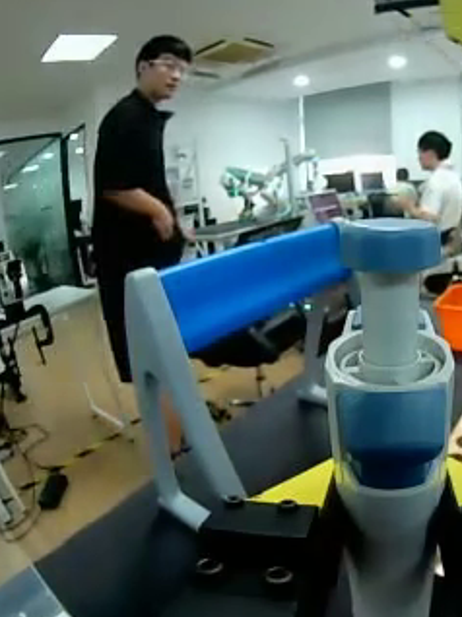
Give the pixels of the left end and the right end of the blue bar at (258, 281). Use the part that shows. (173, 315) and (344, 248)
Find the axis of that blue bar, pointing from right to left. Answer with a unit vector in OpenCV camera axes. (-0.70, 0.31, -0.64)
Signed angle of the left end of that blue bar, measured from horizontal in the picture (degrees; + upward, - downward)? -21
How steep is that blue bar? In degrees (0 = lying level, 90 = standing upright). 0 degrees.
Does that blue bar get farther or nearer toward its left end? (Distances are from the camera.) Nearer.
